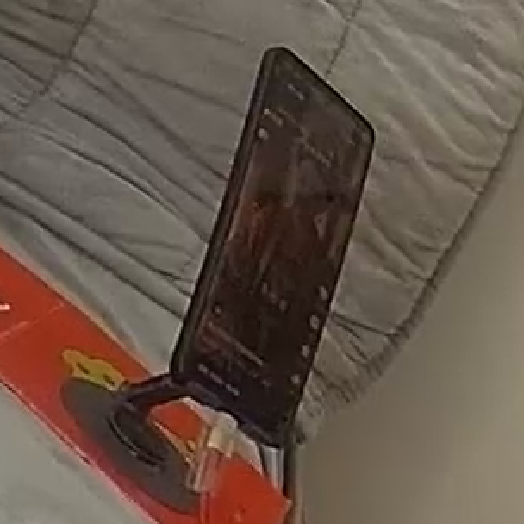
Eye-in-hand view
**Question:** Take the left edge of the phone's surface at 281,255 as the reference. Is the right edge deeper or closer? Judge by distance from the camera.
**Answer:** deeper

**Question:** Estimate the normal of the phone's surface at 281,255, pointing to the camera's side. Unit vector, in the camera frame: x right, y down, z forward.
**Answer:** [0.65, -0.01, -0.76]

